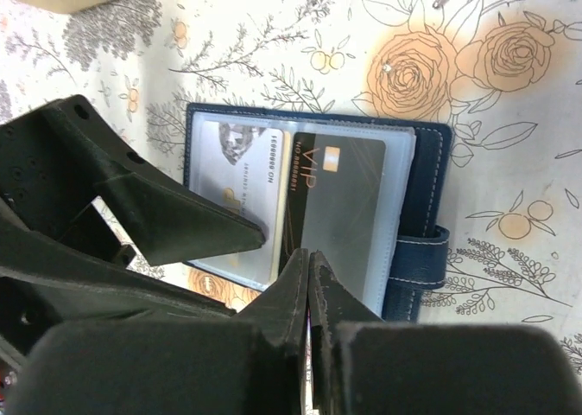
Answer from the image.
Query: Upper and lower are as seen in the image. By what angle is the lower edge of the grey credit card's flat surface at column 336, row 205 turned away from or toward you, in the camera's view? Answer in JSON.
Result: {"direction": "away", "degrees": 5}
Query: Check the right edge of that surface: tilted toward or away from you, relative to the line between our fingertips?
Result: toward
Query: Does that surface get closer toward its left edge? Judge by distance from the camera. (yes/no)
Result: no
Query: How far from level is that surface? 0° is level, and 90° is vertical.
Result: 6 degrees
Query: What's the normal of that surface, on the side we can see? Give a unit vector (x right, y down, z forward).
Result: [-0.63, 0.08, -0.77]
